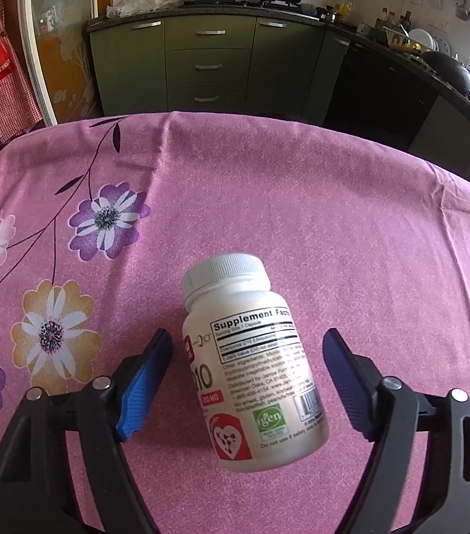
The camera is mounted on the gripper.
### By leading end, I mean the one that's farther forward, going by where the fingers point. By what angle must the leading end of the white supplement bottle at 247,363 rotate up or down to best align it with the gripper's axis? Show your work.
Ends: upper 217,256; lower 280,466
Axis, lower to upper (right, down, forward): (-0.26, -0.84, 0.48)
Fingers: (0.03, -0.26, 0.97)
Result: turn it down by 46°

